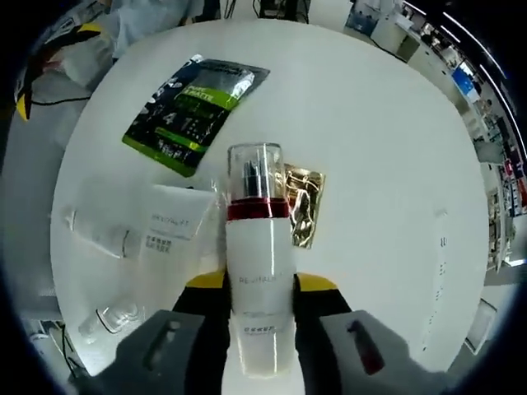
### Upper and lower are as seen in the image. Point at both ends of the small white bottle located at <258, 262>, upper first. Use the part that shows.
<254, 143> and <264, 377>

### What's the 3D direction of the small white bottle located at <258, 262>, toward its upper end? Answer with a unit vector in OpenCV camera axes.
(-0.05, -0.96, 0.27)

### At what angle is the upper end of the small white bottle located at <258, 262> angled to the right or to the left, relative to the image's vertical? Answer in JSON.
{"direction": "left", "degrees": 3}

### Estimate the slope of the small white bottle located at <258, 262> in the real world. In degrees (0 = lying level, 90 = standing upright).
3 deg

